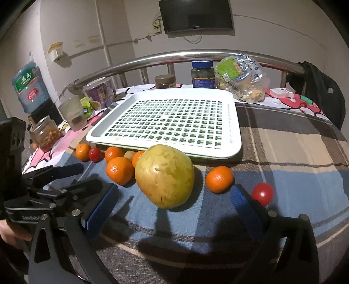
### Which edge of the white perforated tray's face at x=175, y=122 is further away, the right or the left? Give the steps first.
Normal (right, down, forward): (-0.14, -0.75, -0.65)
Result: Left

